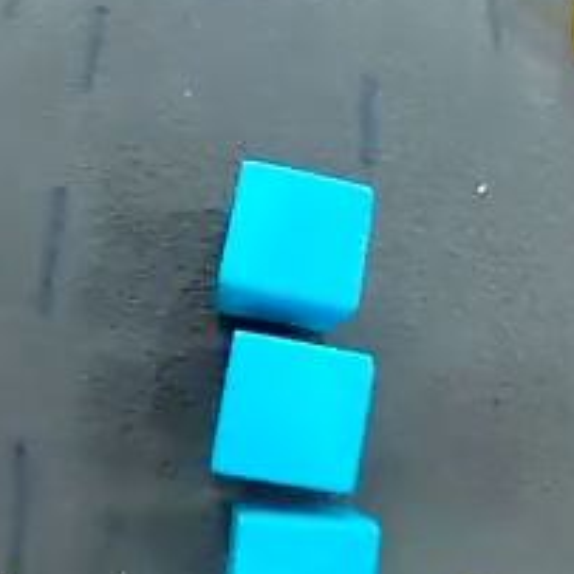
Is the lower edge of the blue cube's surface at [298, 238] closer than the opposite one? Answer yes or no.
yes
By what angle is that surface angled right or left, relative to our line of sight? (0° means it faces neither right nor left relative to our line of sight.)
9° right
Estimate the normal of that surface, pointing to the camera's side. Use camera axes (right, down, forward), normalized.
x=0.14, y=-0.24, z=-0.96
